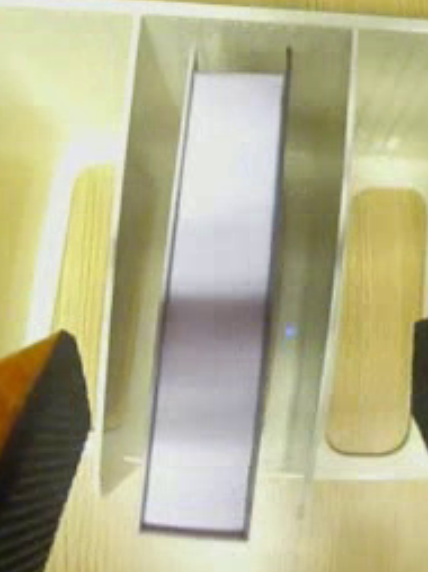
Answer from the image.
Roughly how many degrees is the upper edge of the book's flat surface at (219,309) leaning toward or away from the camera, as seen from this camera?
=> 6 degrees away
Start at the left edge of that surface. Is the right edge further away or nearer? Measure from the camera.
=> Nearer
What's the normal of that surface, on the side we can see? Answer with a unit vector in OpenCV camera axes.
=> [-0.24, -0.14, -0.96]
